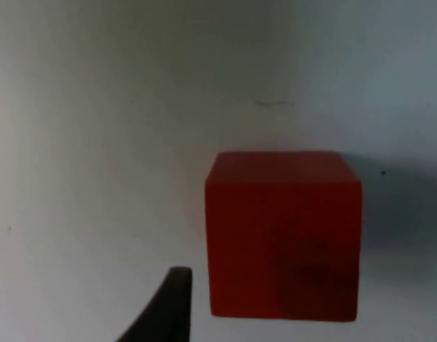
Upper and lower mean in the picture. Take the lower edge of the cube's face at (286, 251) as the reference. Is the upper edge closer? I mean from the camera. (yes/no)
Yes.
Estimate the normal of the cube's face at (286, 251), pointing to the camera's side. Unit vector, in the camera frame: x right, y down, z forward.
[-0.11, 0.20, -0.97]
